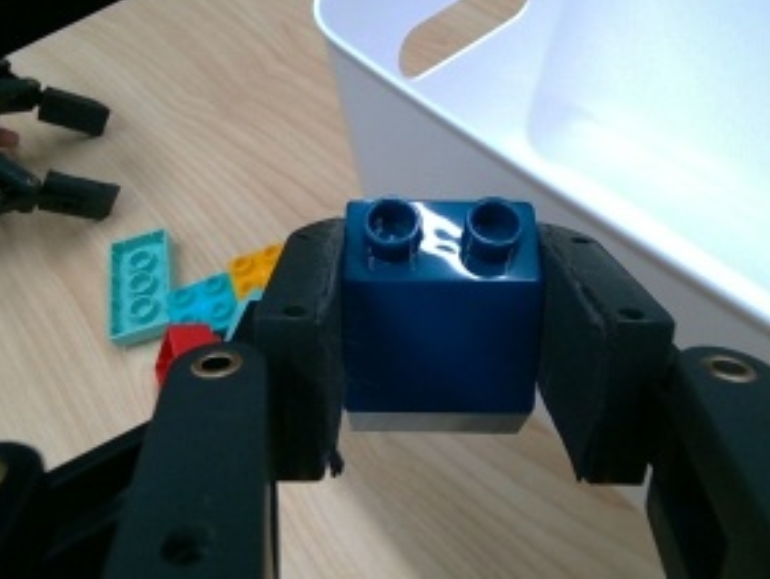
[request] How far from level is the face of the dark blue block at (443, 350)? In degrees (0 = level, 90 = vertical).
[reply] 58 degrees.
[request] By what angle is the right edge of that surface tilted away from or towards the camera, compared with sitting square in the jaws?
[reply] 4 degrees towards the camera.
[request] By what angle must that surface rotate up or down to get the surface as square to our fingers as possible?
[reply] Turn it 2 degrees up.
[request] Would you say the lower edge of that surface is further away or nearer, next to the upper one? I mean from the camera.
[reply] Further away.
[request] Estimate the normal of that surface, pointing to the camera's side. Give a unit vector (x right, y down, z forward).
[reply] [-0.07, 0.40, -0.92]
